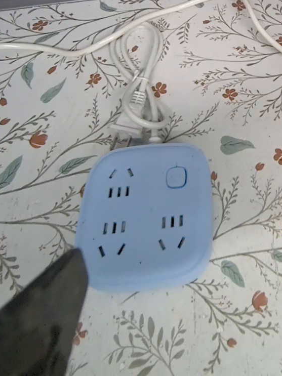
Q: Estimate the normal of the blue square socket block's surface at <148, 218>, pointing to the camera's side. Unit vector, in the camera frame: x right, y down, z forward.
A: (-0.24, -0.35, -0.91)
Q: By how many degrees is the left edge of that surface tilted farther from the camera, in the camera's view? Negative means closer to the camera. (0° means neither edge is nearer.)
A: 14
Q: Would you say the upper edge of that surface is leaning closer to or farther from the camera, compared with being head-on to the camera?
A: Farther.
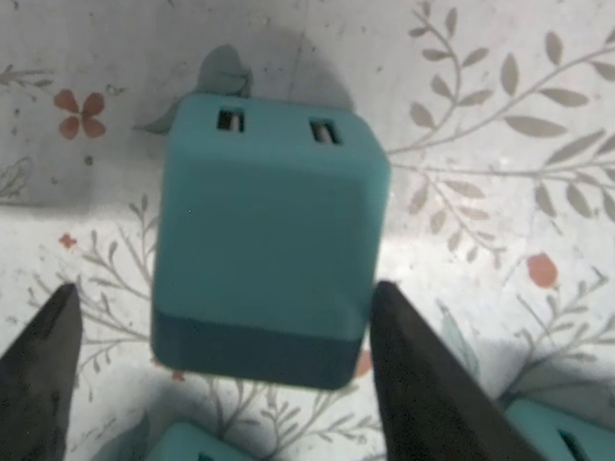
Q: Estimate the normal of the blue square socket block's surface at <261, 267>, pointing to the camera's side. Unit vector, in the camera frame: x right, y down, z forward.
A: (0.10, 0.48, -0.87)
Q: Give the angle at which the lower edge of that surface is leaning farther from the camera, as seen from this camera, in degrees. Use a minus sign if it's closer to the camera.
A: 32
